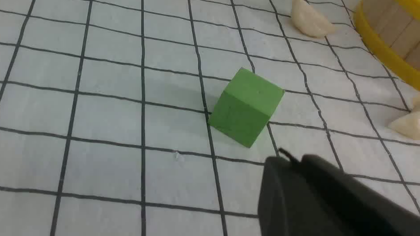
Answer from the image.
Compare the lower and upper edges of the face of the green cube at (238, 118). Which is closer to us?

Upper.

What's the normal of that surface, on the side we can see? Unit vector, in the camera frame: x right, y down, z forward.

(-0.39, 0.56, -0.73)

